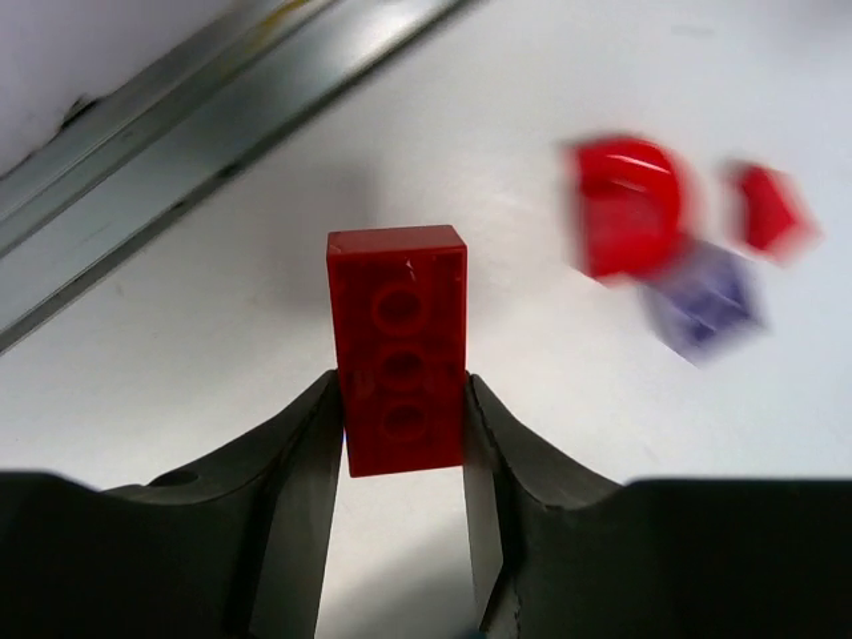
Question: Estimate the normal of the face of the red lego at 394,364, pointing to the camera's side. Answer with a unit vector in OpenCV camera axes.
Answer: (0.10, 0.38, -0.92)

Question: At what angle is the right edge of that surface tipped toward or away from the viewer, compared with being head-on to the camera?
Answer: 3° away

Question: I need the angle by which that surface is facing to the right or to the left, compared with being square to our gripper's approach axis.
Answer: 7° right

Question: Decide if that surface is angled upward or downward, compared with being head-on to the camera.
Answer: down

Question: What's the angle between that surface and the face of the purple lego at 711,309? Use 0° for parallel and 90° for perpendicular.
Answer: 2°

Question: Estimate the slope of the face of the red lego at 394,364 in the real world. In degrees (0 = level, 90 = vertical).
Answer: 3°

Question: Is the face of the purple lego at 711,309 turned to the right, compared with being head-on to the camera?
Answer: yes

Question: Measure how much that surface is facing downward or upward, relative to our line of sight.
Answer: 24° down

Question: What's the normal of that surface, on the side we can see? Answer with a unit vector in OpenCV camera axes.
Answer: (0.10, 0.35, -0.93)

